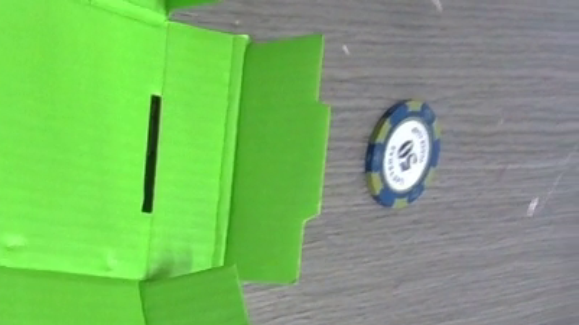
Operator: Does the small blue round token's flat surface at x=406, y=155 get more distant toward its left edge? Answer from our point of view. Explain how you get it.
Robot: Normal (right, down, forward): (0.77, 0.02, -0.64)
Result: nope
